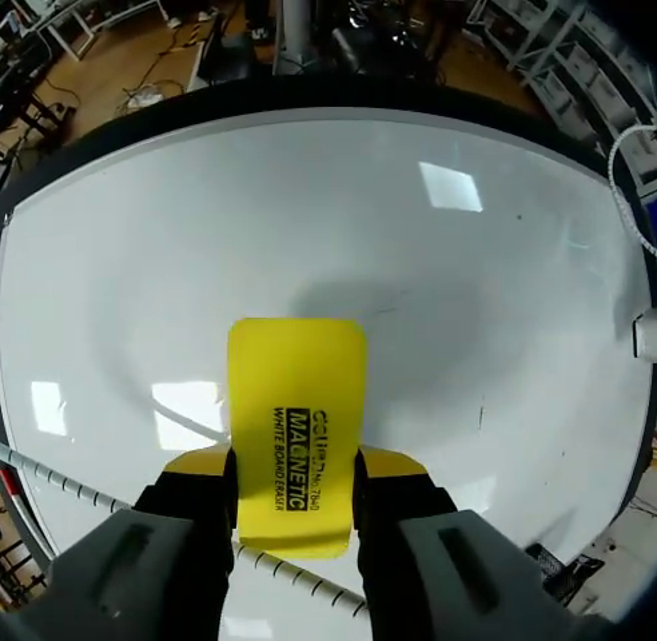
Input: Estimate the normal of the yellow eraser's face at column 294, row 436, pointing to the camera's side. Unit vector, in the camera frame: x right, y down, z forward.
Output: (0.11, -0.06, -0.99)
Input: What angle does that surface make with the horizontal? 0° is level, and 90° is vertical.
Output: 2°
